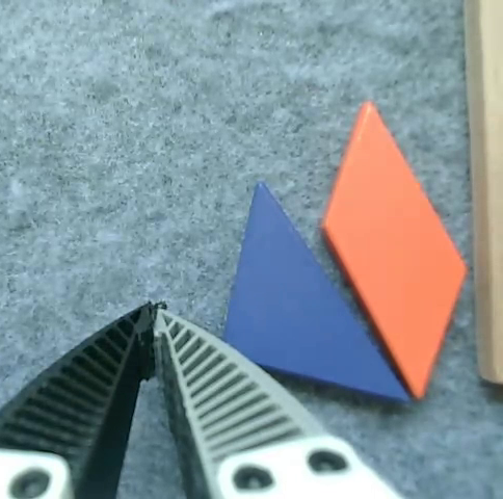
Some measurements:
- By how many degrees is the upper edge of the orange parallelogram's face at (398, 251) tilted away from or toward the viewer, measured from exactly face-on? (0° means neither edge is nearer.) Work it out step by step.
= Normal (right, down, forward): [0.02, -0.06, -1.00]
Result: Away by 3 degrees
